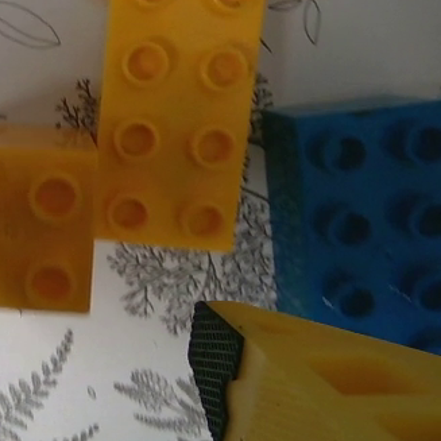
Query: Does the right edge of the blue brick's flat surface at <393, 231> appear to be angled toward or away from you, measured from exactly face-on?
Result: Away
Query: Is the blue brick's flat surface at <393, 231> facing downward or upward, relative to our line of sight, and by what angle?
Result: Down by 18 degrees
